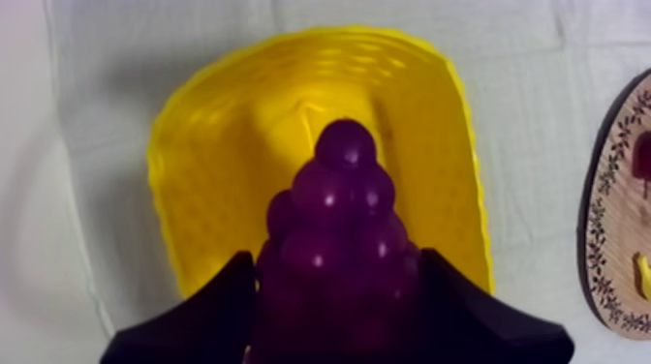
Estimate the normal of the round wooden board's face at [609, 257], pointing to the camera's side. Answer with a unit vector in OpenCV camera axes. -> (0.00, 0.08, -1.00)
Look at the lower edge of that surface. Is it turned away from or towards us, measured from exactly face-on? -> Away.
